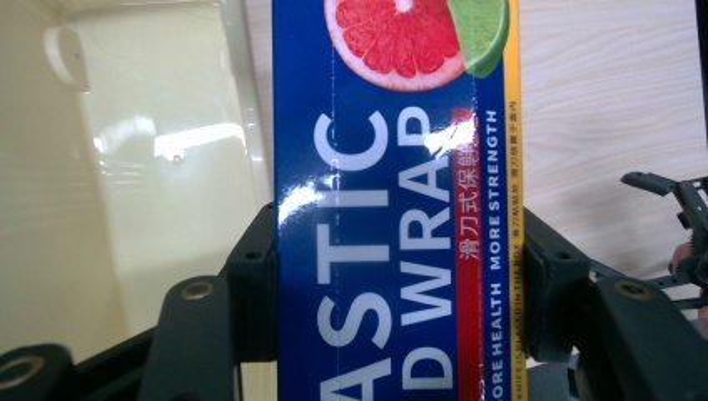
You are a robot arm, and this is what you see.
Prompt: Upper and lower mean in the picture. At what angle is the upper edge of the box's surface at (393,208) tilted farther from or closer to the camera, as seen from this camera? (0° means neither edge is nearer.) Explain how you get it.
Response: Normal (right, down, forward): x=0.04, y=-0.02, z=-1.00
Result: 0 deg

